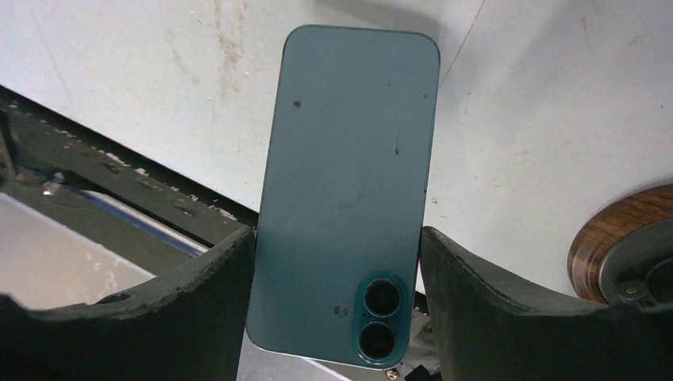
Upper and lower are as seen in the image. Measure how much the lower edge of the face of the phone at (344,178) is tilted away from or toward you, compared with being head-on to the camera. Toward me by 8 degrees
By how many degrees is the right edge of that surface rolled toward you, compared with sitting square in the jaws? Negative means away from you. -1
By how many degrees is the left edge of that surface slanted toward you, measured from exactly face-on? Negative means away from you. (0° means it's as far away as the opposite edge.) 1
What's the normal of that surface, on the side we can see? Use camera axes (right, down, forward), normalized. (0.00, -0.10, -1.00)
